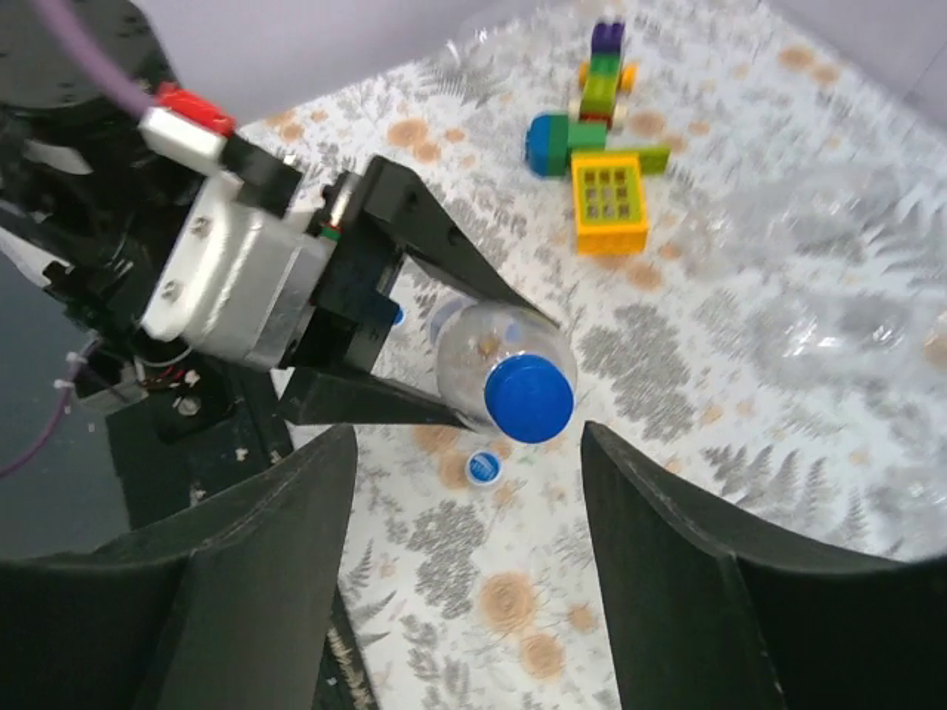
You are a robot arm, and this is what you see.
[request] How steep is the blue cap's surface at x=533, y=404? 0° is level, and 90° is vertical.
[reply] 39 degrees
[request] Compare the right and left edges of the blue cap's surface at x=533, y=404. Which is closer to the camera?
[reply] the left edge
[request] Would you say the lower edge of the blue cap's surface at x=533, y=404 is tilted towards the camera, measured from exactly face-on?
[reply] no
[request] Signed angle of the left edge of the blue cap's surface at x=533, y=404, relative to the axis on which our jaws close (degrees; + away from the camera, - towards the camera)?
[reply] -5
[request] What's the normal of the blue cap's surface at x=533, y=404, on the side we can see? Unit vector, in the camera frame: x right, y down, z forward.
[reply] (0.07, 0.17, -0.98)
